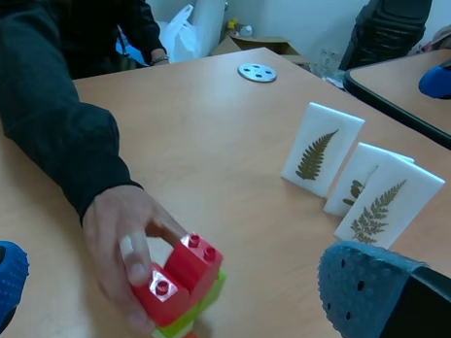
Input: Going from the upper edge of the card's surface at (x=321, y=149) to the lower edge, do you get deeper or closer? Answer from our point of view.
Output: Deeper
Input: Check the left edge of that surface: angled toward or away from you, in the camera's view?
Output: Away from me
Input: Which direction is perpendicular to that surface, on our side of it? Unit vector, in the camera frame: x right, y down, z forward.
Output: x=-0.42, y=0.37, z=-0.83
